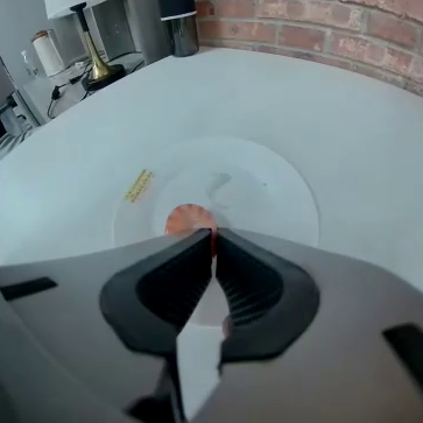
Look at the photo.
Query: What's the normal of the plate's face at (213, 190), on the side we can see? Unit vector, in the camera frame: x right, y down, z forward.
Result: (-0.07, -0.35, -0.93)
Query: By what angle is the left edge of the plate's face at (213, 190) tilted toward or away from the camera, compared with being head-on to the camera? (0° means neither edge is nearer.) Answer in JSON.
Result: {"direction": "away", "degrees": 4}
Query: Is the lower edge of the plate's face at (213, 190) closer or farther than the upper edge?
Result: Closer.
